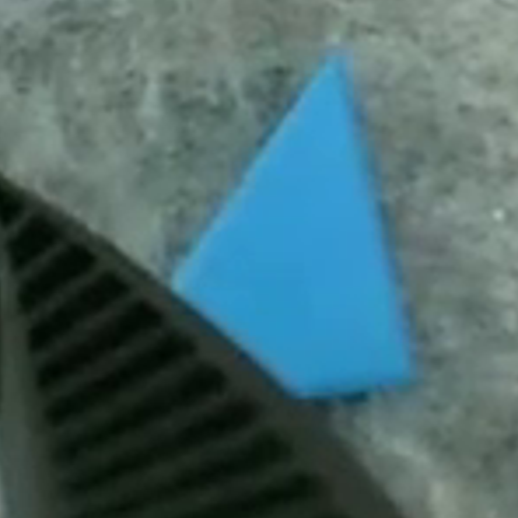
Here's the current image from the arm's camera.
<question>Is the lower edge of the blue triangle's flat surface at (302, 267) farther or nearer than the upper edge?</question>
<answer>nearer</answer>
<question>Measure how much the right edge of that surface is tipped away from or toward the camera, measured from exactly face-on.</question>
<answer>away by 8°</answer>
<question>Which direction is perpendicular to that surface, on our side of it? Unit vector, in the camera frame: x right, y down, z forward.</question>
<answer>(0.11, -0.17, -0.98)</answer>
